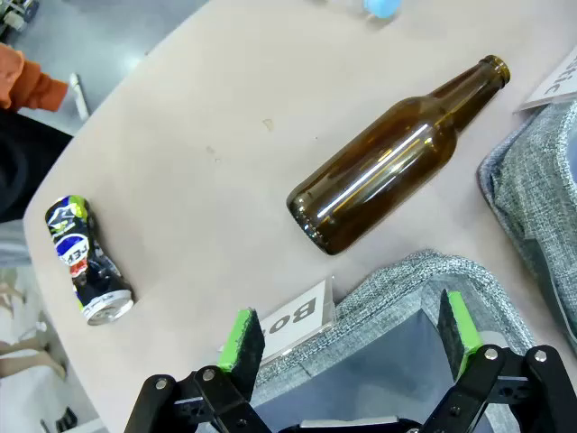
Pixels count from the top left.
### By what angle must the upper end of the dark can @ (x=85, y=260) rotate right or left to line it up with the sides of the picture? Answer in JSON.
{"turn": "right", "degrees": 25}

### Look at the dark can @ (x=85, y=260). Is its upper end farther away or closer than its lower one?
Farther away

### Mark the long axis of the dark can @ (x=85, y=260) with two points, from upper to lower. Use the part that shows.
(x=60, y=198) and (x=116, y=319)

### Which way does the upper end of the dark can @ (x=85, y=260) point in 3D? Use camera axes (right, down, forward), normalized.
(-0.58, -0.79, 0.18)

